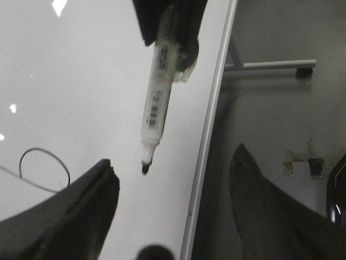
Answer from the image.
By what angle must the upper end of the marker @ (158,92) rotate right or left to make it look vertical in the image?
Turn it left by 10 deg.
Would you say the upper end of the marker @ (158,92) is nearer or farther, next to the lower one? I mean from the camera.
Nearer.
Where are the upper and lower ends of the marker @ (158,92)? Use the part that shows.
(173,5) and (144,173)
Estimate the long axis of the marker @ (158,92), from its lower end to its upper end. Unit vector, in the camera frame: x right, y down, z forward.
x=0.18, y=-0.94, z=-0.27
